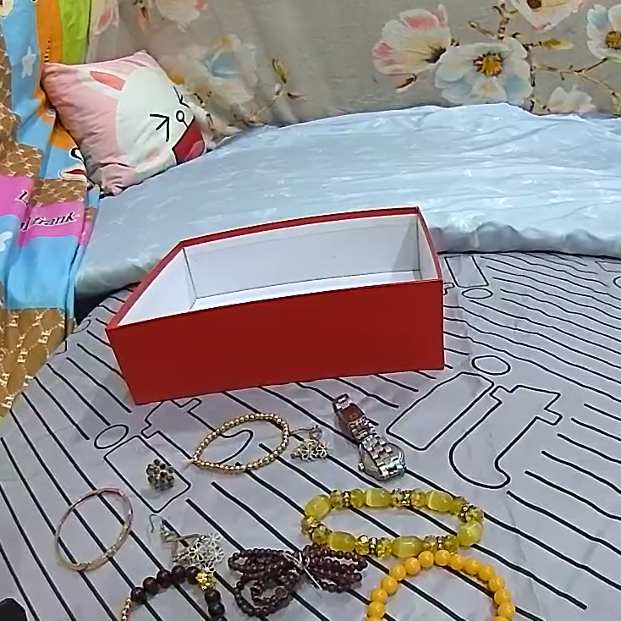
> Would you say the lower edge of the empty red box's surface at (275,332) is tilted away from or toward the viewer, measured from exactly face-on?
Away from the viewer.
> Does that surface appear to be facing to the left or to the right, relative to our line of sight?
To the left.
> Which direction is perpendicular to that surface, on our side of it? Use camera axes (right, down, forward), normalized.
[-0.08, 0.45, -0.89]
